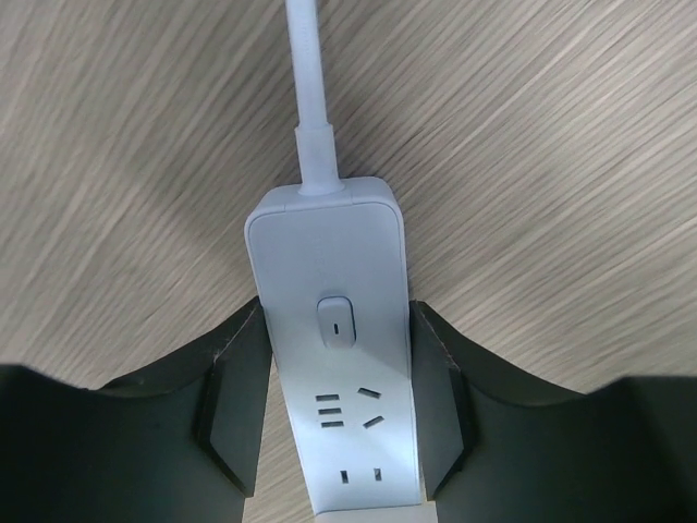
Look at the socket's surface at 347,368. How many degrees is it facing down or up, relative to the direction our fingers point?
23 deg up
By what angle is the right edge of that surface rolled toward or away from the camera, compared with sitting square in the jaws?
2 deg toward
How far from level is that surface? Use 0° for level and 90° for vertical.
4 deg
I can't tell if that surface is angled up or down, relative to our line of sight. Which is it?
down
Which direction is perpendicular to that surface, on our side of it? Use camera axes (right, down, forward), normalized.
[-0.05, 0.46, -0.89]
